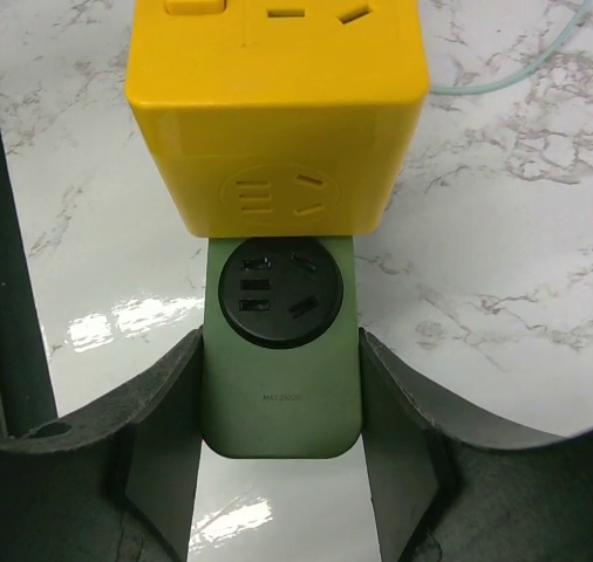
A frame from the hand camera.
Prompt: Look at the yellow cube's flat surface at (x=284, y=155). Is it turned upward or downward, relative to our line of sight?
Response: Downward

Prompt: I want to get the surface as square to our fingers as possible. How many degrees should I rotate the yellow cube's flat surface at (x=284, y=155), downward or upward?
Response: Turn it 16° upward

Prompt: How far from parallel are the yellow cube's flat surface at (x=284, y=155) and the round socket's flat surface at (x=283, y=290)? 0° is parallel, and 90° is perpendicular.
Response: 84°

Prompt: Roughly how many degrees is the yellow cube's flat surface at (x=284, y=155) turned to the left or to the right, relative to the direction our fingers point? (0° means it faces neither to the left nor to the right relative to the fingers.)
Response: 0°

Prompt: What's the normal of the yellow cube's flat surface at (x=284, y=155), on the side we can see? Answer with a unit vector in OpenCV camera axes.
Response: x=0.02, y=0.91, z=-0.41

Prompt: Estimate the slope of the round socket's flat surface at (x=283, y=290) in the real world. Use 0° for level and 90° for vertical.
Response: 6°

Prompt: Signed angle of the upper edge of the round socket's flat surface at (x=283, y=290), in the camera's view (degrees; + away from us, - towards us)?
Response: 17

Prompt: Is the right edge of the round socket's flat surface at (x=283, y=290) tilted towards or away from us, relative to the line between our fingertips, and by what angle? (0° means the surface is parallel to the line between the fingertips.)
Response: 3° towards us

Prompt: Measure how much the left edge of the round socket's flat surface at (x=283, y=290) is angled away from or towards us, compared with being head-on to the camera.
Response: 3° away from us

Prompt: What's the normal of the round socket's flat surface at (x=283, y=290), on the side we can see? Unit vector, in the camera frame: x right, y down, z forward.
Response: x=-0.03, y=-0.31, z=-0.95

